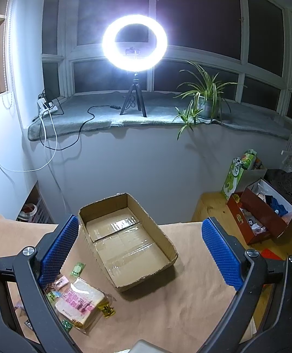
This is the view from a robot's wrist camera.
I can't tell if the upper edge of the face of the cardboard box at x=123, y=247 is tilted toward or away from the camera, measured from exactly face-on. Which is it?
away from the camera
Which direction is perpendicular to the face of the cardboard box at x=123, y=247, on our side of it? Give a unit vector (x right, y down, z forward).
(0.04, -0.79, -0.61)
